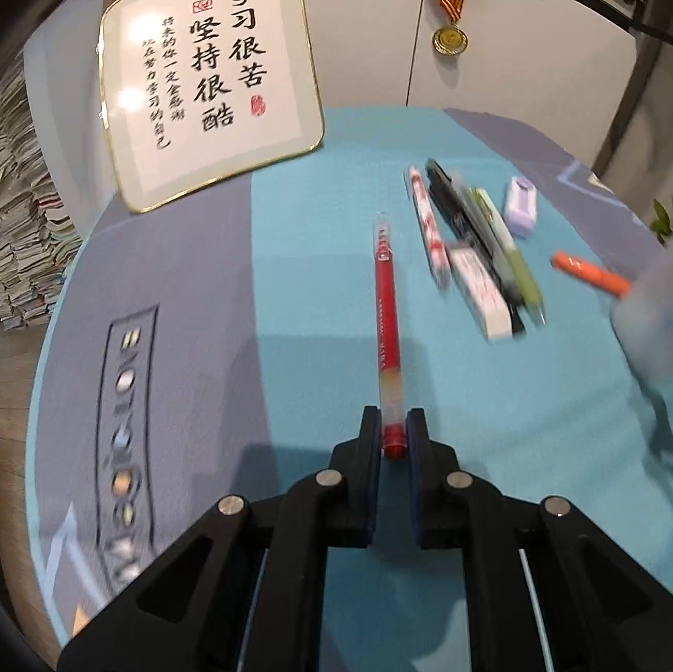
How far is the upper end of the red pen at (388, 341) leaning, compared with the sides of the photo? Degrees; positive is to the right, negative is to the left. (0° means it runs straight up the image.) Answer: -3
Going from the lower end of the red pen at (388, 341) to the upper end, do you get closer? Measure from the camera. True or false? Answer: False.
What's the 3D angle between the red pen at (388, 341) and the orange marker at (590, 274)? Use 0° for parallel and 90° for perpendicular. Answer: 66 degrees.
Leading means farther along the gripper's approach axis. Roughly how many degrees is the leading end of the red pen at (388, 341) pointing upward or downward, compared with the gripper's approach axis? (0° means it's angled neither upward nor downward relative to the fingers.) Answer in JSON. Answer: {"direction": "up", "degrees": 41}
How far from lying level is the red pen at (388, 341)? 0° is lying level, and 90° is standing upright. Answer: 2 degrees.
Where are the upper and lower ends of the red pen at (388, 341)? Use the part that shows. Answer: (381, 222) and (395, 460)
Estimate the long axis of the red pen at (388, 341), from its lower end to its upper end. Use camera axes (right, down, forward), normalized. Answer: (0.04, -0.83, 0.56)
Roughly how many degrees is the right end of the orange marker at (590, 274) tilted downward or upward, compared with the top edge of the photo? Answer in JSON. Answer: {"direction": "down", "degrees": 24}
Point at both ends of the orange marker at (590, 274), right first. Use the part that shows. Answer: (628, 292) and (550, 257)
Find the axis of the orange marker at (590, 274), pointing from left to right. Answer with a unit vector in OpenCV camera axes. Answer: (0.90, 0.32, -0.31)
